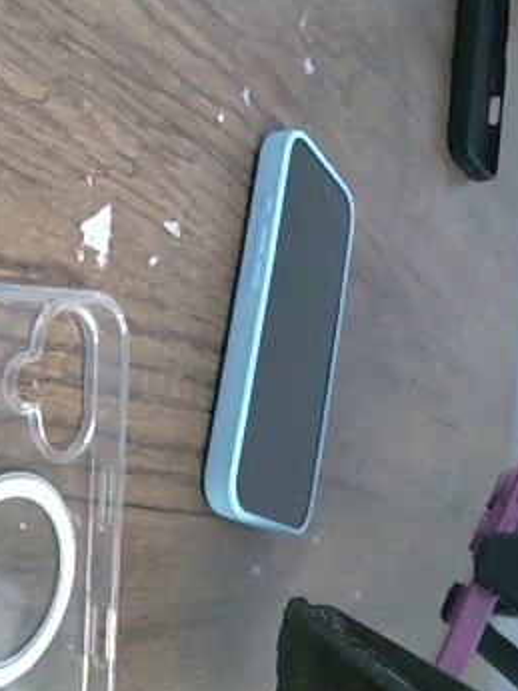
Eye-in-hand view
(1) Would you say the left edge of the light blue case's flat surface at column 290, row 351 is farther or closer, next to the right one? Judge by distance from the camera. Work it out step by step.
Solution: Normal (right, down, forward): [0.91, 0.02, -0.42]
Result: closer
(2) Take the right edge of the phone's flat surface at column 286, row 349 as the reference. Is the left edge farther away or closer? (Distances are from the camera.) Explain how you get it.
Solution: Normal (right, down, forward): [0.91, 0.02, -0.42]
Result: closer
